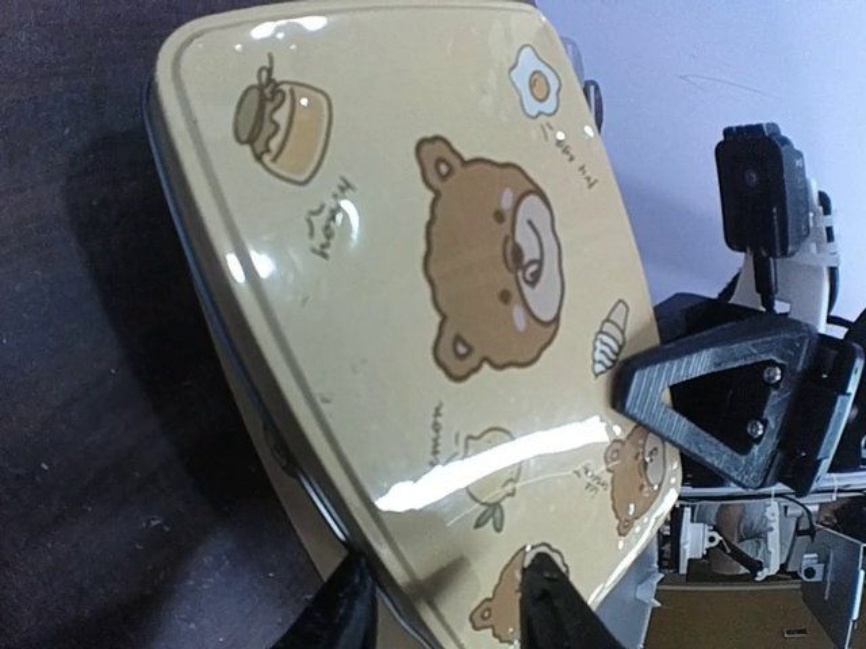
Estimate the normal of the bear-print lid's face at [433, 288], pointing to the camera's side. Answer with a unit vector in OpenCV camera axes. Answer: x=0.60, y=-0.05, z=-0.80
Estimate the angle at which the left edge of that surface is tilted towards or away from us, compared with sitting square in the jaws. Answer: 39° towards
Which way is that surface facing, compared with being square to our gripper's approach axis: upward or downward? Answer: up
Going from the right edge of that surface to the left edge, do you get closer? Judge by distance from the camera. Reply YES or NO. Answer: YES
